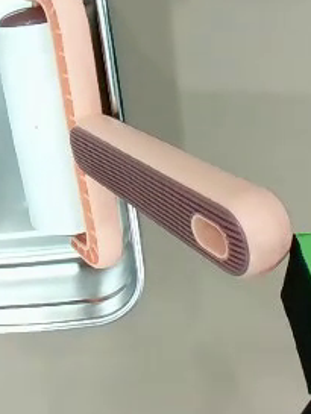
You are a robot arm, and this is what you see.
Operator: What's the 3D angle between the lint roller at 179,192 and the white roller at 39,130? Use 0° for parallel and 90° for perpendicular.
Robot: 83°
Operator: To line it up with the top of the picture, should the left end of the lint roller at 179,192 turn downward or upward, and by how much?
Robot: turn it down by 31°
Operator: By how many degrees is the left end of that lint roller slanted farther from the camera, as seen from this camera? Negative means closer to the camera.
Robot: 50
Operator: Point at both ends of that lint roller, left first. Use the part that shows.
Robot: 73,128 and 286,255
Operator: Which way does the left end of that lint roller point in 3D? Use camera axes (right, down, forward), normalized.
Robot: x=-0.56, y=-0.38, z=0.74
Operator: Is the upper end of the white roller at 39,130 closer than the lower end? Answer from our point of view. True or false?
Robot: true
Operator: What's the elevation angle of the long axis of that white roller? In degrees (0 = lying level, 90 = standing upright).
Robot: 3°
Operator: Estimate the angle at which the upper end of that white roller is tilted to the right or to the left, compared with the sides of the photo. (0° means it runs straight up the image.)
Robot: left by 10°
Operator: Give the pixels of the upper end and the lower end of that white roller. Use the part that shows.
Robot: 21,22 and 59,237
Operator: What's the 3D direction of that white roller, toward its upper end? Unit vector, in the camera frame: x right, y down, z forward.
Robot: x=-0.12, y=-0.91, z=-0.39
